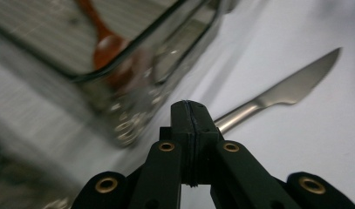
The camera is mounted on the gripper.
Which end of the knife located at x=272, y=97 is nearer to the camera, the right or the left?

left

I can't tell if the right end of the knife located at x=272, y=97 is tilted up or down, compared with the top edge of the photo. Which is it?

up

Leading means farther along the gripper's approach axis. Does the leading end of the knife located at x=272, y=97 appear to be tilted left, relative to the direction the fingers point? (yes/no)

no

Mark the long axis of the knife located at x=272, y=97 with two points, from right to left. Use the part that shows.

x=347, y=56 and x=217, y=128

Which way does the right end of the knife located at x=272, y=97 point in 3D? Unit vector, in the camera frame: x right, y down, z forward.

[0.86, -0.41, 0.30]

